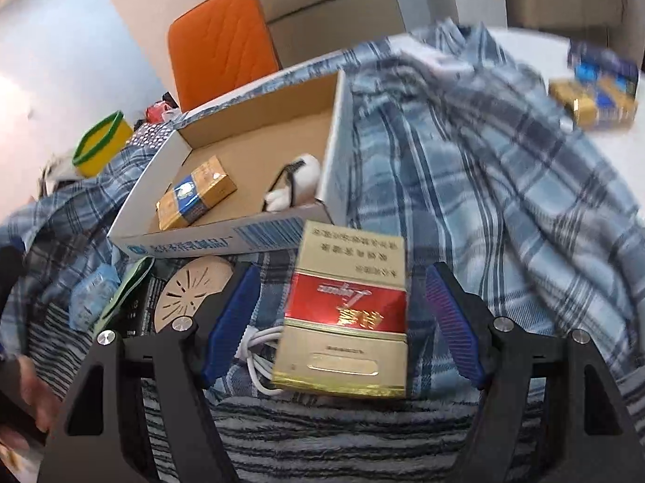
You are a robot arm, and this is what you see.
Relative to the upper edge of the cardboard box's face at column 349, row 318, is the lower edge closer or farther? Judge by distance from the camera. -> Closer.
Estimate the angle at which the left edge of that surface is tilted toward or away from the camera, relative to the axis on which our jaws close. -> 5 deg toward.
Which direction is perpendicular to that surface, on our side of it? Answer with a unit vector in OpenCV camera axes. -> x=0.04, y=-0.59, z=-0.80
